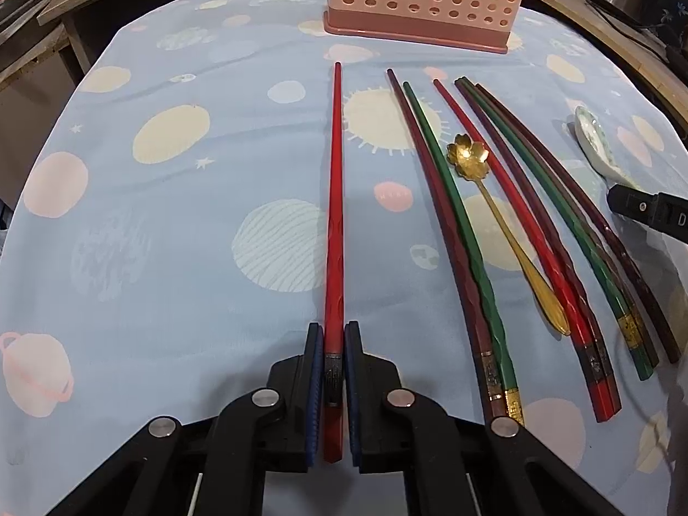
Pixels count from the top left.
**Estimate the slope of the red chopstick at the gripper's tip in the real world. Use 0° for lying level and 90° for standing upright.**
2 degrees.

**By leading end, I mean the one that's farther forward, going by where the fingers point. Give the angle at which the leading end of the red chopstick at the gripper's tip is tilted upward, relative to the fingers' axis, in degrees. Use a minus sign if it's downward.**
42

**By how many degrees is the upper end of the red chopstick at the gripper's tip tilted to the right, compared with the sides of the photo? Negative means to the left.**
1

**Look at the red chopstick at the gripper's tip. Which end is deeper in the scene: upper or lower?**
Upper.

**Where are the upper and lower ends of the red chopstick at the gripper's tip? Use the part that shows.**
column 338, row 62 and column 331, row 462

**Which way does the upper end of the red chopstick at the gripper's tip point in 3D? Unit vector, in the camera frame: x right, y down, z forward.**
[0.00, -0.86, 0.51]

